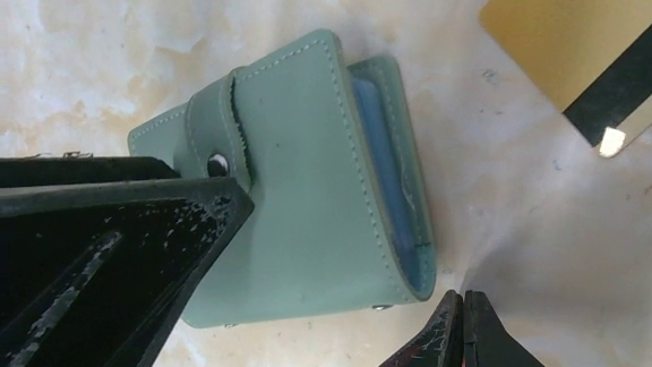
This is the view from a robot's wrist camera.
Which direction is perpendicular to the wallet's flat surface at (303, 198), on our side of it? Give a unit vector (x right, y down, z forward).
(-0.62, 0.11, -0.78)
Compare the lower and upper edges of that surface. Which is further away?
lower
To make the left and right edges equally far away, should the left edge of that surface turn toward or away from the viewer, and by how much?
turn it 41 degrees toward the viewer
